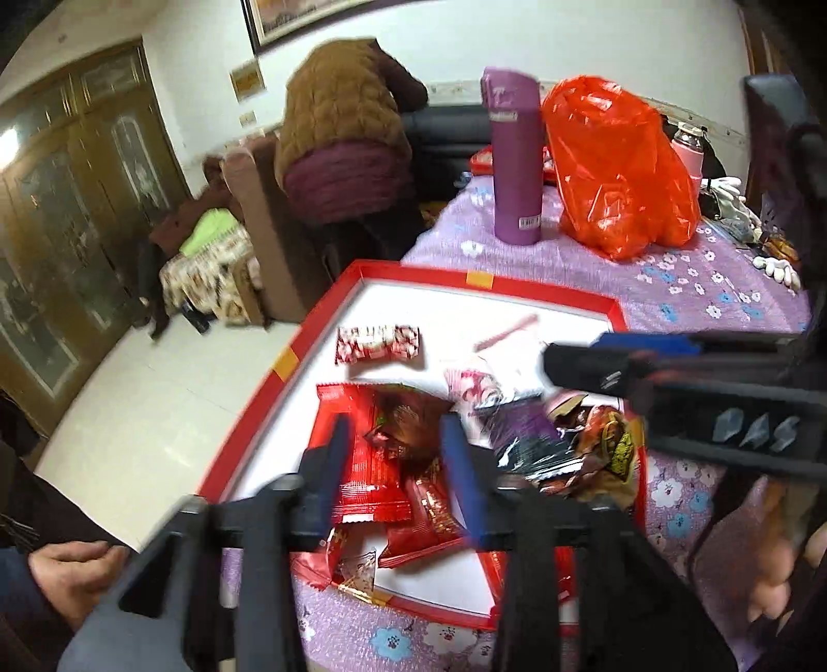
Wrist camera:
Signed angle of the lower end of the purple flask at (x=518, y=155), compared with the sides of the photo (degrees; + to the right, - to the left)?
2
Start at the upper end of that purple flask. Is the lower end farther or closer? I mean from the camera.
farther
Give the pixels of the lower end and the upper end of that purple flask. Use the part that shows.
(x=518, y=245) and (x=510, y=67)
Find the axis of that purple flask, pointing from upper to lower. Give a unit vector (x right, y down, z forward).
[0.14, 0.71, 0.69]
